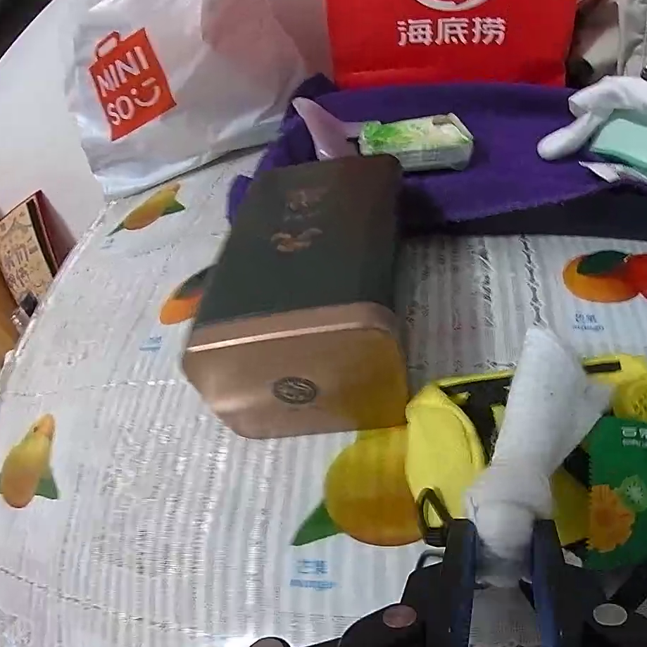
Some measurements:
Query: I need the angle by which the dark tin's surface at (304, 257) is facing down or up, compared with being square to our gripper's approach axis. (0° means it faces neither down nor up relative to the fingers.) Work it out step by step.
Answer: Normal (right, down, forward): [-0.24, -0.66, -0.71]
Fingers: [0.38, -0.04, 0.92]
Result: up by 44°
